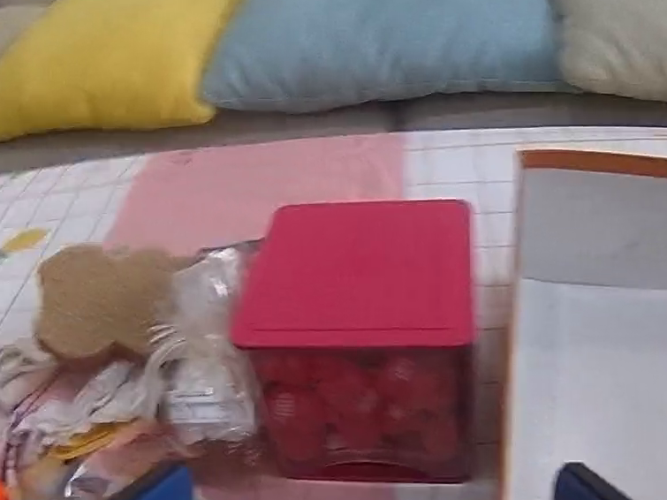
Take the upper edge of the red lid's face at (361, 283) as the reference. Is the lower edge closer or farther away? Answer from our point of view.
Closer.

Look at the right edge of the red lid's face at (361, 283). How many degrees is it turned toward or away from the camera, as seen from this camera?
10° toward the camera.

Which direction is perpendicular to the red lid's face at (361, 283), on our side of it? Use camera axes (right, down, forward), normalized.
[-0.14, -0.77, -0.62]

